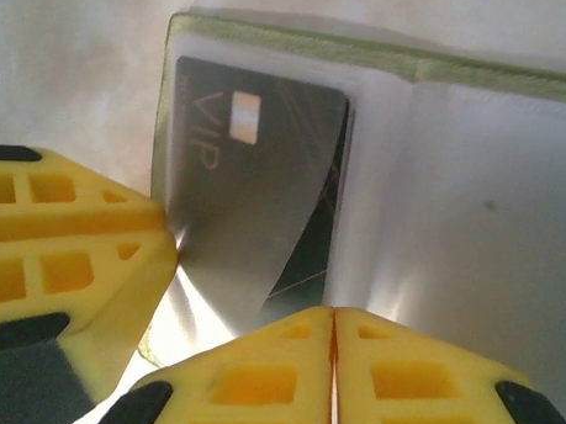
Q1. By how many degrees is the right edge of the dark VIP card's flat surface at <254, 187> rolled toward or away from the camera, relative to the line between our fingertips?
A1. 34° toward the camera

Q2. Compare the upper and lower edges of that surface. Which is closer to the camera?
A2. the upper edge

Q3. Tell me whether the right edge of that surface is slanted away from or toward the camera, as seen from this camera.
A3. toward the camera

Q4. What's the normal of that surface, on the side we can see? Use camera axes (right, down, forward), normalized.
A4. [-0.64, 0.22, -0.74]

